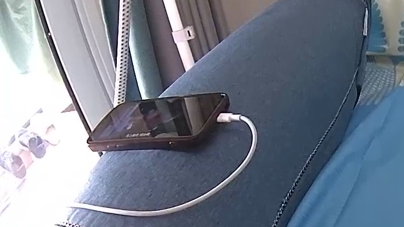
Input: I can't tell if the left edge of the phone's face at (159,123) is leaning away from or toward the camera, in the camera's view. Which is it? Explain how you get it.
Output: Normal (right, down, forward): (-0.31, -0.82, -0.47)
Result: away
